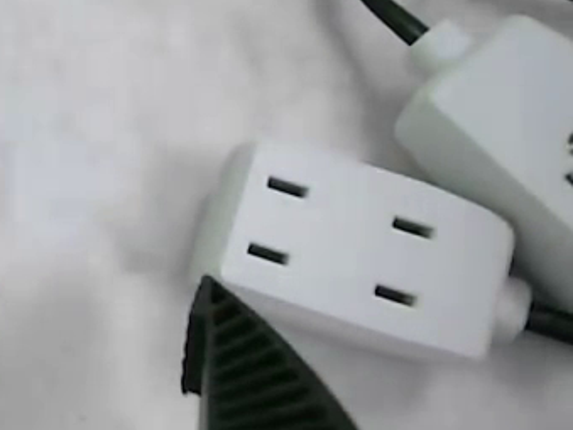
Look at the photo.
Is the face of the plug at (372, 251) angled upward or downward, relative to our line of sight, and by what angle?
upward by 4°
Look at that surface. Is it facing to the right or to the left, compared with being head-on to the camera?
to the right
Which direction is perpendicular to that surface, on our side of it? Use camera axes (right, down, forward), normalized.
[0.25, -0.11, -0.96]
